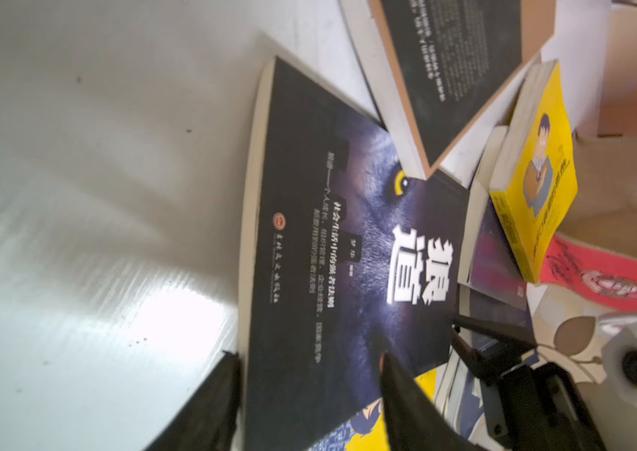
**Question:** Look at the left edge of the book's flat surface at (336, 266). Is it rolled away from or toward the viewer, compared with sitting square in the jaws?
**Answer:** toward

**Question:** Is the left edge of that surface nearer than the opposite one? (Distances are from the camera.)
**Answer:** yes

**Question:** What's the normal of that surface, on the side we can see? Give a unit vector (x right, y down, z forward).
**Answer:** [0.69, 0.05, -0.72]

